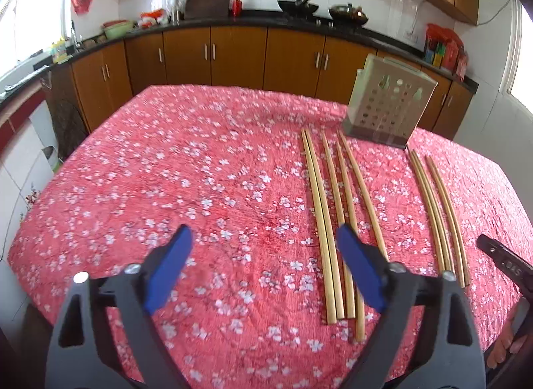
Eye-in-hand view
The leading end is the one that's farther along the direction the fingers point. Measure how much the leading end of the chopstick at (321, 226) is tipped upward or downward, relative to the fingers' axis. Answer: 29° upward
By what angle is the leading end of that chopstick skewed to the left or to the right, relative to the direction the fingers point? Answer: 2° to the right
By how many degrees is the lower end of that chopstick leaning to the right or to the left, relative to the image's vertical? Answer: 9° to the right
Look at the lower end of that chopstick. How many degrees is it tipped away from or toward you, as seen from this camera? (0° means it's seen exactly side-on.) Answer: 39° toward me
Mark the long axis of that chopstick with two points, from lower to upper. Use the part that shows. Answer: (331, 324) and (302, 129)
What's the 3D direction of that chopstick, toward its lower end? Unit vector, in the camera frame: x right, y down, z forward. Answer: x=-0.02, y=0.76, z=-0.65
